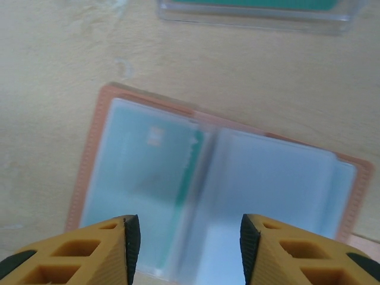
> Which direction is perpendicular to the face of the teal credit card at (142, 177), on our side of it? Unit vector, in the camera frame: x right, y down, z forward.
x=-0.18, y=0.02, z=-0.98
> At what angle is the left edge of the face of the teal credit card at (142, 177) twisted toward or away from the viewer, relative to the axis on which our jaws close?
away by 10°
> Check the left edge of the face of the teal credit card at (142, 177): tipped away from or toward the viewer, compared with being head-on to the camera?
away
